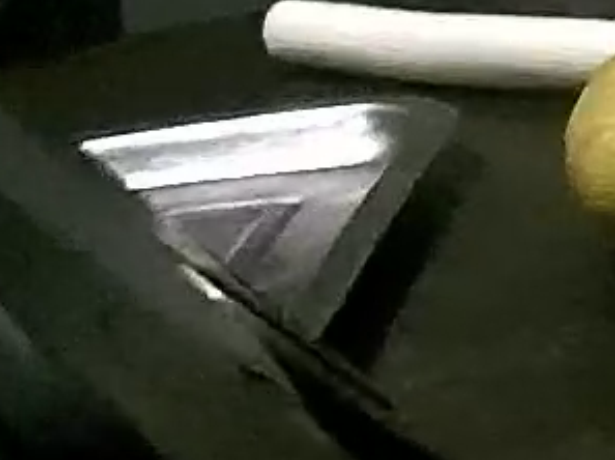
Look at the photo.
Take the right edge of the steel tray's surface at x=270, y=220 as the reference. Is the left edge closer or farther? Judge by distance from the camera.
farther
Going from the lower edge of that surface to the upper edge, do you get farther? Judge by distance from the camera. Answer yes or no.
yes
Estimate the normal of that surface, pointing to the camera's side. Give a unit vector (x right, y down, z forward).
[-0.18, -0.91, -0.37]
